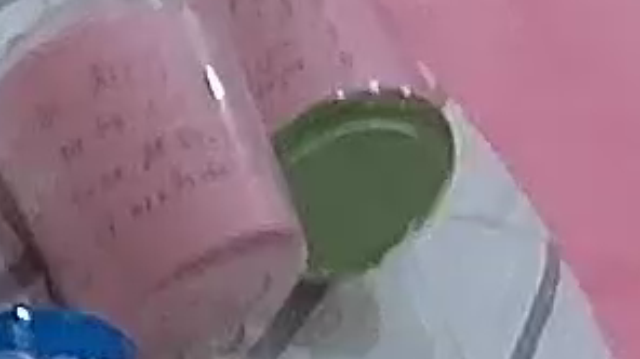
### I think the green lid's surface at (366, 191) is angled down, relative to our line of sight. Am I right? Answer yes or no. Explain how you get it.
Normal (right, down, forward): (0.39, 0.67, -0.64)
Result: yes

